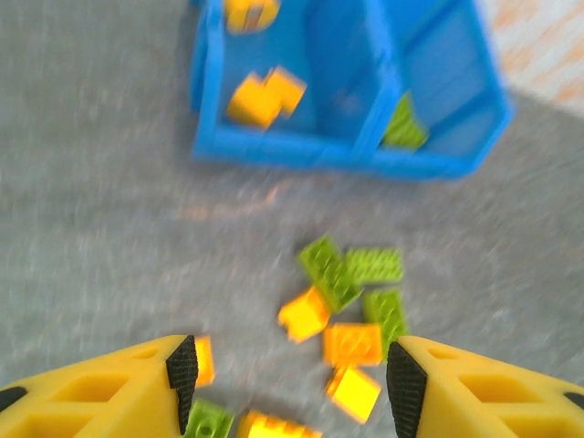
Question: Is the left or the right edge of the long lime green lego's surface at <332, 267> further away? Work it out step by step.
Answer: Normal (right, down, forward): (0.35, -0.25, -0.90)
Result: Right

